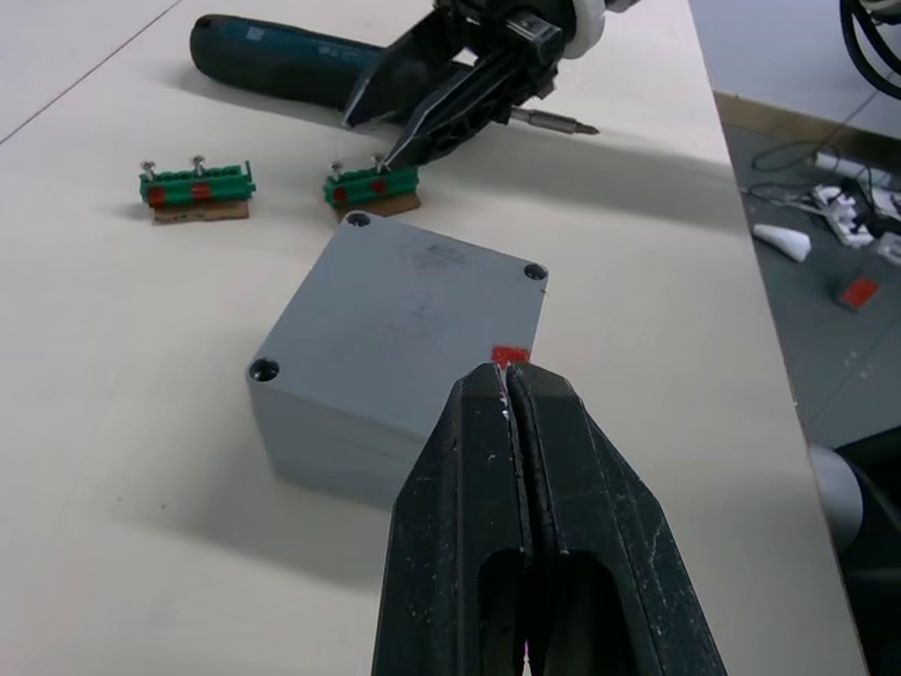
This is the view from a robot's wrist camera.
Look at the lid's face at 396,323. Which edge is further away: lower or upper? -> upper
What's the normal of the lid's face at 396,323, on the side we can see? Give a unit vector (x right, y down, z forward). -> x=0.15, y=-0.64, z=-0.76
